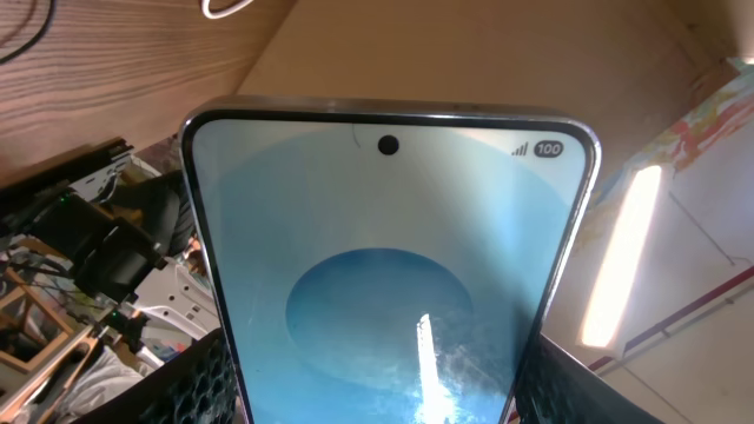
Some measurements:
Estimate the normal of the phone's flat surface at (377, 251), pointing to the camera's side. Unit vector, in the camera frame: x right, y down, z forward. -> (-0.02, 0.45, -0.89)
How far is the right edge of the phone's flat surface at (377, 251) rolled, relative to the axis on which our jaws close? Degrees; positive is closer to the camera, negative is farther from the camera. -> 1
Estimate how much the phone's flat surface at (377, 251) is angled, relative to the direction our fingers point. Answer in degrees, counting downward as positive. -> 1
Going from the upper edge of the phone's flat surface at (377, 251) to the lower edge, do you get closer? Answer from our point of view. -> No.
